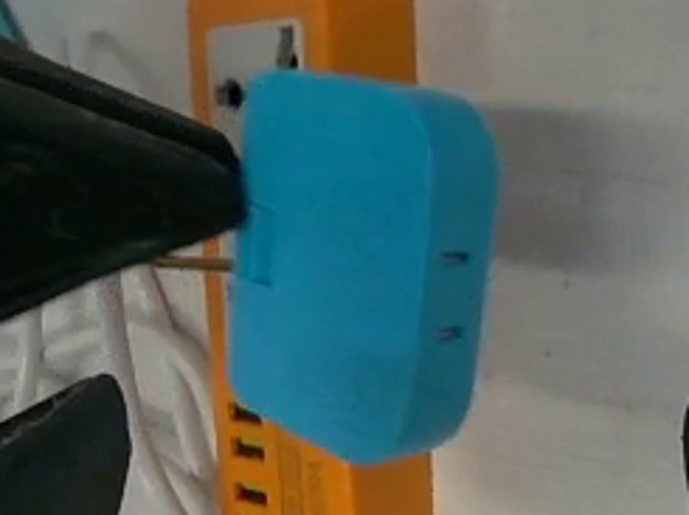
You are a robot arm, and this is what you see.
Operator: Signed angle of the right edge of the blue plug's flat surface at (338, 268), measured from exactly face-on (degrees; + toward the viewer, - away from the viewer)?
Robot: 48
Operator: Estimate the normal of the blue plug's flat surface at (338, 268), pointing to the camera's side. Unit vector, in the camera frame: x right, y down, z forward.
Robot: (-0.74, 0.04, -0.67)
